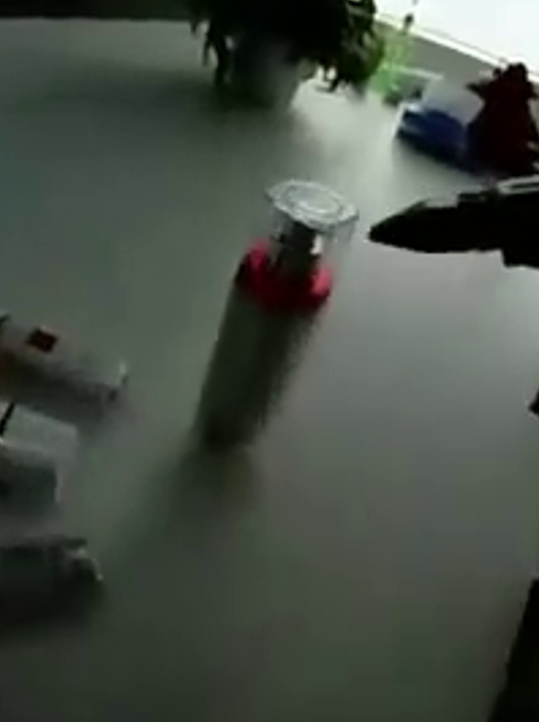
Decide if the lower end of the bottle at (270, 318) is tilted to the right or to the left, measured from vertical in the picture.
to the left
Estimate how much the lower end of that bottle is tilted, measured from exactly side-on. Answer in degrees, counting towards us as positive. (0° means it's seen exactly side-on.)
-32
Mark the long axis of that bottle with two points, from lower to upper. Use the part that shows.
(218, 449) and (320, 185)
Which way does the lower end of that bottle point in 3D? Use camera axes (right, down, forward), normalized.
(-0.31, 0.77, 0.55)
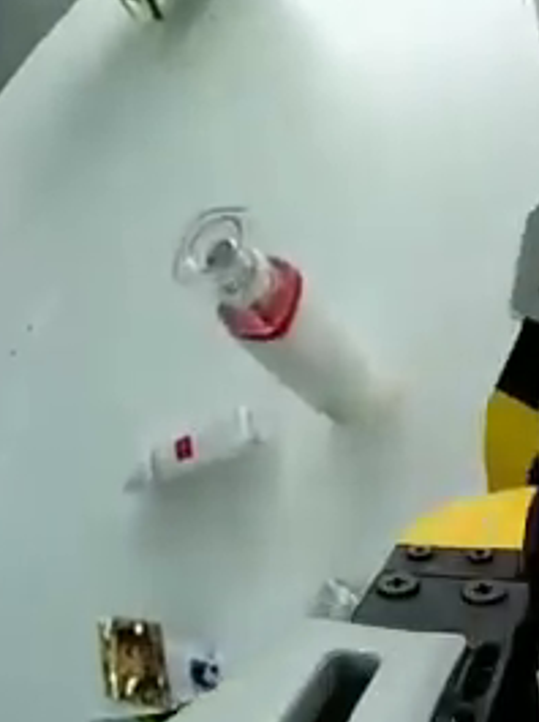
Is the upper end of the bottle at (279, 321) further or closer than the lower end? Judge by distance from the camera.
closer
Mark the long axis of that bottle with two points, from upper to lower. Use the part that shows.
(191, 225) and (375, 411)
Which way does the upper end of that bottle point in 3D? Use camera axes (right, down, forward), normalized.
(-0.57, -0.47, -0.68)
